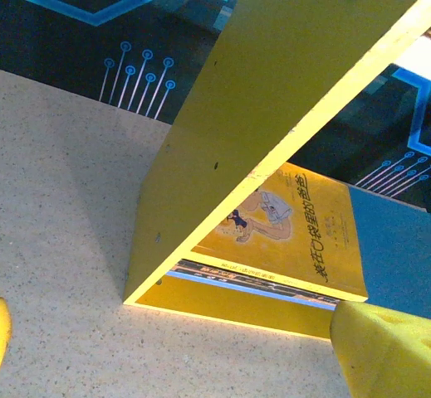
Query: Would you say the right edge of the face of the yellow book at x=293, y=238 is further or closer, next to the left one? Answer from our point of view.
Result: further
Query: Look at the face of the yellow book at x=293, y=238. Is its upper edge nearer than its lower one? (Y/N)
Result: N
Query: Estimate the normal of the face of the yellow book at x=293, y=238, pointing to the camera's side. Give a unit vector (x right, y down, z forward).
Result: x=0.46, y=-0.43, z=-0.77
